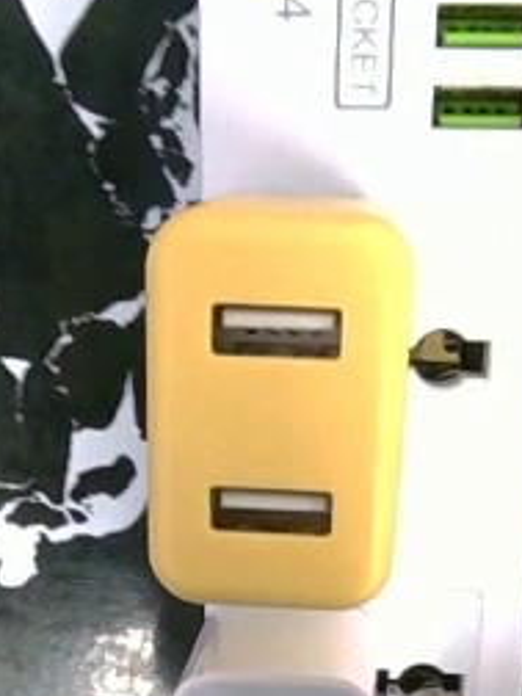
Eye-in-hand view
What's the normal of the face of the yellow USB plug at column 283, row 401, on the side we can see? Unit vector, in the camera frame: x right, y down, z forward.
[-0.06, 0.08, -0.99]
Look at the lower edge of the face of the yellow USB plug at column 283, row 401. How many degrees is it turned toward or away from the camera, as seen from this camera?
away by 8°
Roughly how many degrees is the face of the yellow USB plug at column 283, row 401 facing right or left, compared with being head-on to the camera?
left by 2°
